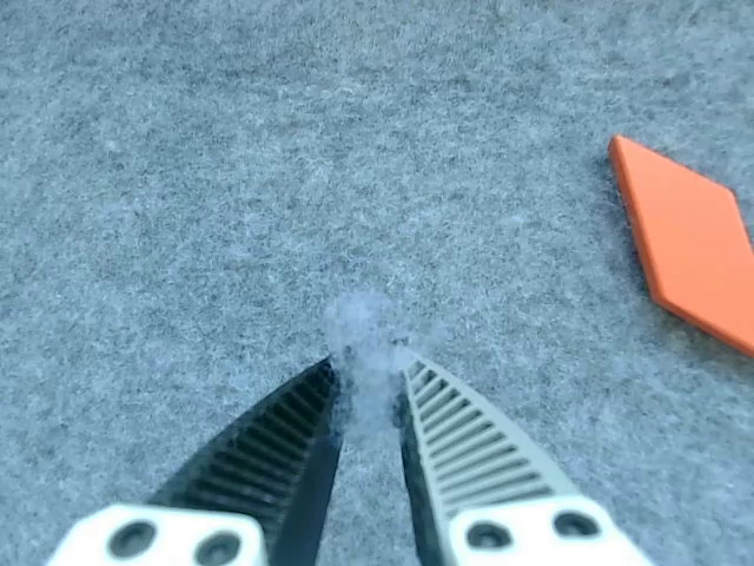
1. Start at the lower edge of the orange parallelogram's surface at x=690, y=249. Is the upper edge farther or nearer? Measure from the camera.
Farther.
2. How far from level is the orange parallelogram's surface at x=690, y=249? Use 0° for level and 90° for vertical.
2 degrees.
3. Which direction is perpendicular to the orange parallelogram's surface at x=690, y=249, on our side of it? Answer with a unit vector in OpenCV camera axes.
[-0.17, -0.16, -0.97]
